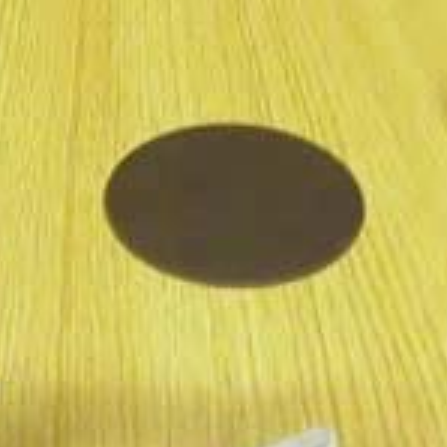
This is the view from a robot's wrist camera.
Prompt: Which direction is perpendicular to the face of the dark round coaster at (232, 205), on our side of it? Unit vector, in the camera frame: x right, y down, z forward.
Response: x=0.07, y=-0.65, z=-0.76

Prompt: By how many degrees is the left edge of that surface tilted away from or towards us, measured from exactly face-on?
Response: towards by 6 degrees

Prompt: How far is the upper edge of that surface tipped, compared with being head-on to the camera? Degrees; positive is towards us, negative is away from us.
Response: -42

